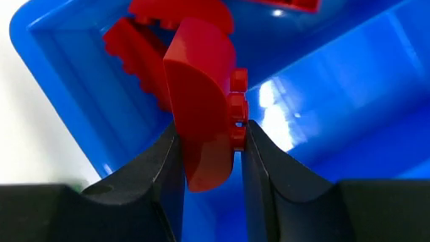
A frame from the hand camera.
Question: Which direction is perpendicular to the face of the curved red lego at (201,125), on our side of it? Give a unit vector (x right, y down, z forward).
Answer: [-0.11, 0.60, -0.80]

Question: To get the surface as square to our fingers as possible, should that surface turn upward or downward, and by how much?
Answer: Turn it 20 degrees down.

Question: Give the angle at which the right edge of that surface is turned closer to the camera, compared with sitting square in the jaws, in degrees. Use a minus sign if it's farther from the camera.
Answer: 6

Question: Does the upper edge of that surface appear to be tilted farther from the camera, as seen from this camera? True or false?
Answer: False.

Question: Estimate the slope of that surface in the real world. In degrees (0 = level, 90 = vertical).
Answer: 21 degrees.

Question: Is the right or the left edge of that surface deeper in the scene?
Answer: Left.

